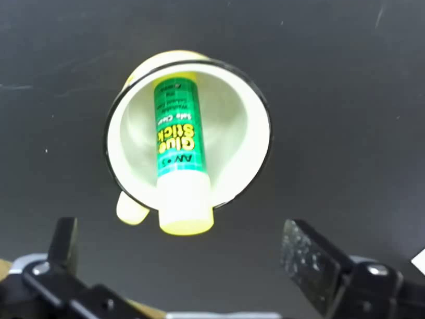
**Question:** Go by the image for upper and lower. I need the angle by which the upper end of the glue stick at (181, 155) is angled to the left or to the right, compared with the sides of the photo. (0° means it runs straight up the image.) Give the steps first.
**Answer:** Ends: upper (173, 73); lower (189, 234)
Result: to the left by 6 degrees

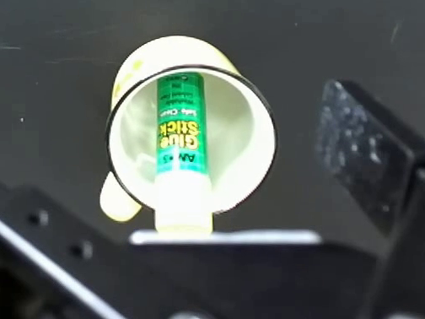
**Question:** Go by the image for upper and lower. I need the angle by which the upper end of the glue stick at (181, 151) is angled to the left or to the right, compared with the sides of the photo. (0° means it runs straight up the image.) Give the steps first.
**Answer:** Ends: upper (178, 72); lower (185, 234)
Result: to the left by 3 degrees

